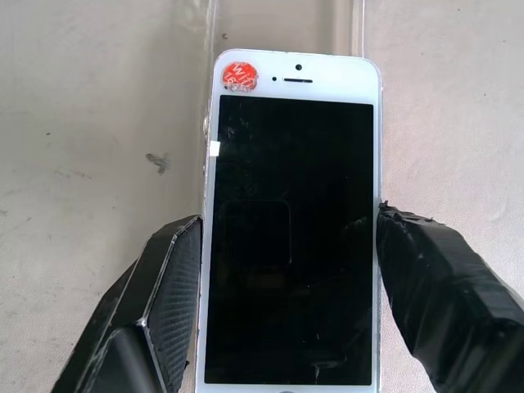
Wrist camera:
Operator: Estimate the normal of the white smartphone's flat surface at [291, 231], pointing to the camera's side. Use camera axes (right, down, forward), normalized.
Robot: (0.02, -0.14, -0.99)
